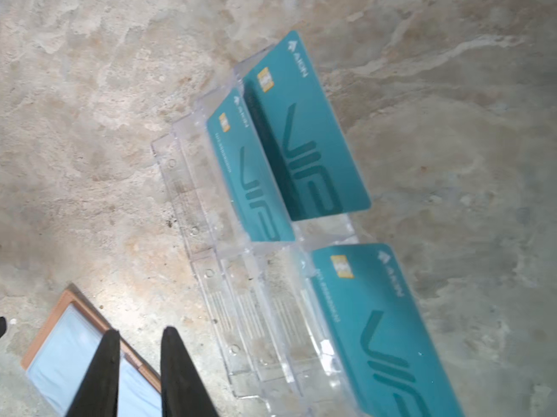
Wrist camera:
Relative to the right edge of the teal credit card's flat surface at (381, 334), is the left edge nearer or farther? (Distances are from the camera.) Farther.
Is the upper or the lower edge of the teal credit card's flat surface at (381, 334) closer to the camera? The upper edge.
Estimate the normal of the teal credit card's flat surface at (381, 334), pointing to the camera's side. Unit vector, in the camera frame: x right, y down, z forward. (-0.63, 0.31, -0.71)
